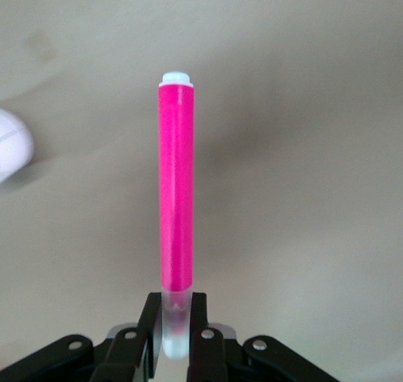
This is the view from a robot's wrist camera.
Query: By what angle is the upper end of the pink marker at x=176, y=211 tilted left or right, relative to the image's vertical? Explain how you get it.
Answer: Ends: upper x=176, y=71; lower x=176, y=358
Result: 0 degrees
